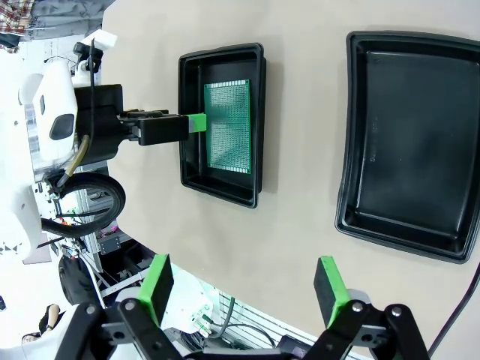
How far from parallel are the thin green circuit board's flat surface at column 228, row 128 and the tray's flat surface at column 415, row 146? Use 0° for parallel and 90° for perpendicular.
1°.

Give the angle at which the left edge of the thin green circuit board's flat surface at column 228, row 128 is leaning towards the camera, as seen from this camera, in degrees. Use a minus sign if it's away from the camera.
-42

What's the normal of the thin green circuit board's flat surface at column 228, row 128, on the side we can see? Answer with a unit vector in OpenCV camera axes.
[-0.64, 0.22, -0.74]

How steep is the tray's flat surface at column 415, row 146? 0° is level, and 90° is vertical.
1°.

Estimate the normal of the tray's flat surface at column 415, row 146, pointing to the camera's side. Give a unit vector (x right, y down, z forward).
[-0.62, 0.21, -0.75]

